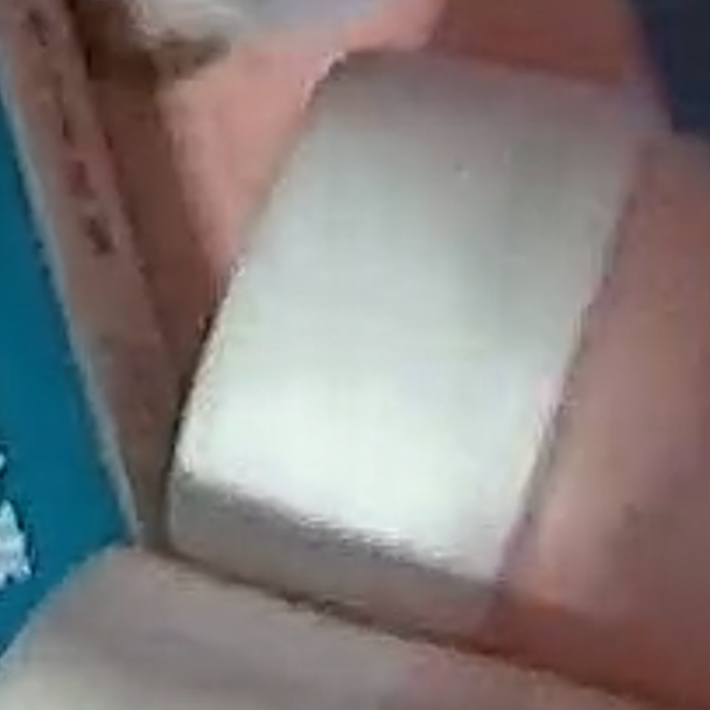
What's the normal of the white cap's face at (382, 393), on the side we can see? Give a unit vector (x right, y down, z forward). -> [-0.24, 0.06, -0.97]
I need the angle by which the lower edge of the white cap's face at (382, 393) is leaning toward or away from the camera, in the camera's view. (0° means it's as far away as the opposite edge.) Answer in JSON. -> {"direction": "away", "degrees": 5}
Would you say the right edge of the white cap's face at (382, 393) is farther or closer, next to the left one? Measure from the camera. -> closer
